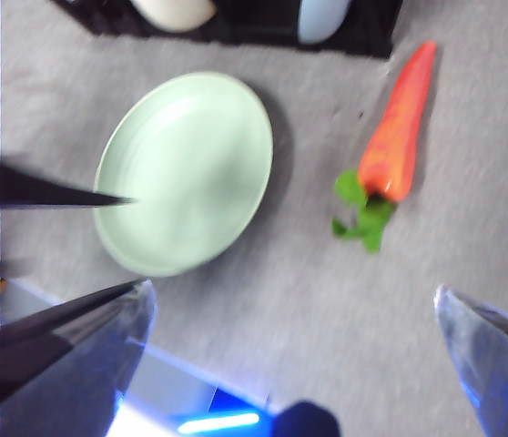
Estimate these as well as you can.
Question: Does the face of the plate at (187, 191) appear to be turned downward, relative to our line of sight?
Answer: nope

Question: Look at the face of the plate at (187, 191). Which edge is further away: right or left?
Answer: the left edge

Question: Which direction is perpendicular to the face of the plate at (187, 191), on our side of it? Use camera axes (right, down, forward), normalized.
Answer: x=-0.45, y=-0.26, z=-0.85

